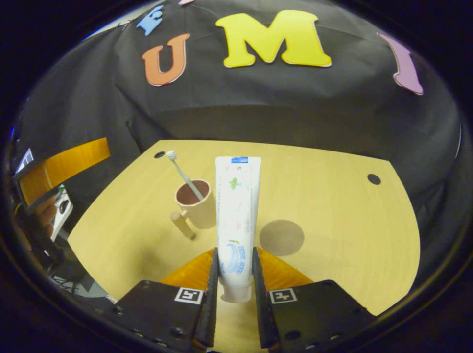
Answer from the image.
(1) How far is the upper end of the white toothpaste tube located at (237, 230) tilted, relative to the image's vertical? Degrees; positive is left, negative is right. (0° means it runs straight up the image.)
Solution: -1
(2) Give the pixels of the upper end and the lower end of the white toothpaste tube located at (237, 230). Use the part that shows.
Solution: (238, 156) and (236, 303)
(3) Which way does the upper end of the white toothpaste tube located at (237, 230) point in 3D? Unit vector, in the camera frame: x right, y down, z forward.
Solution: (0.02, -1.00, 0.00)
